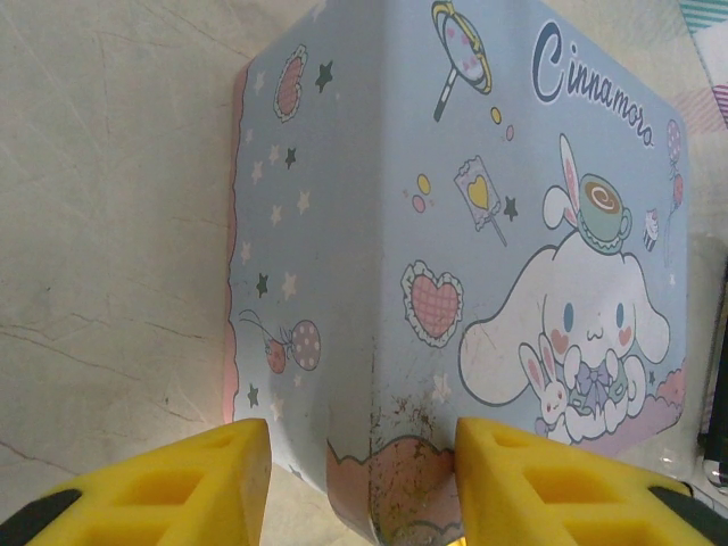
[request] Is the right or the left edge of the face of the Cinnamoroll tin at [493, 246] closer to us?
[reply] The left edge.
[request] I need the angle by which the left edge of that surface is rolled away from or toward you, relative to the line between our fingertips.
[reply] Toward me by 37 degrees.
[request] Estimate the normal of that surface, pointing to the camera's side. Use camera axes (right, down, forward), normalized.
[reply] (0.61, -0.03, -0.79)
